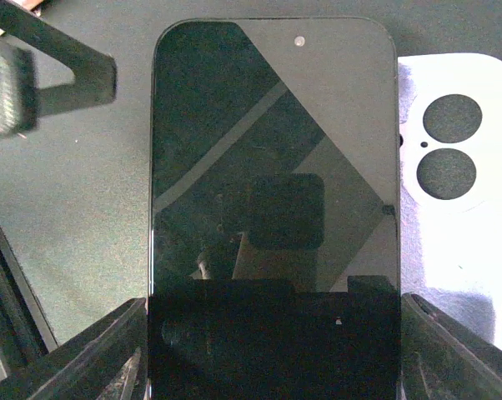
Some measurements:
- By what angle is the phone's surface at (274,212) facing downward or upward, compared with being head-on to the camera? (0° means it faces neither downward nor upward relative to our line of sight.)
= 3° up
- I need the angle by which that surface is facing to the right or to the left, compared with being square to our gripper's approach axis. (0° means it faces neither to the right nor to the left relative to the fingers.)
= 3° left
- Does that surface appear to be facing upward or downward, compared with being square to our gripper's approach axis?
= up
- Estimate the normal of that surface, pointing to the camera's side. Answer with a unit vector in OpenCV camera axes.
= [-0.10, -0.10, -0.99]
